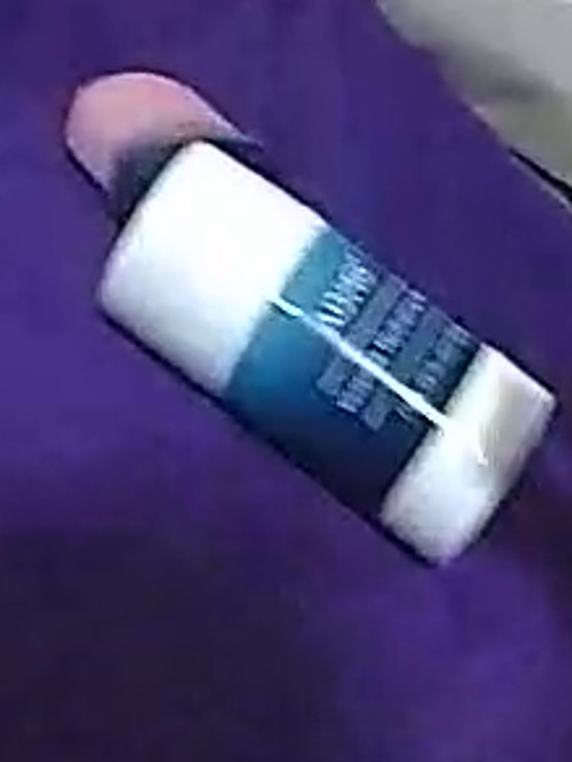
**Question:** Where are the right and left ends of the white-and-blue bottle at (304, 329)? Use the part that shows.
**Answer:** (502, 507) and (95, 162)

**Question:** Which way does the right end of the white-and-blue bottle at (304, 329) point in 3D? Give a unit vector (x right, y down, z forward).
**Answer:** [0.78, 0.63, -0.07]

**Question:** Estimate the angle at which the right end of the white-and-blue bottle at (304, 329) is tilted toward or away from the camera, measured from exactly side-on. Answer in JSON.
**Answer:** {"direction": "toward", "degrees": 5}

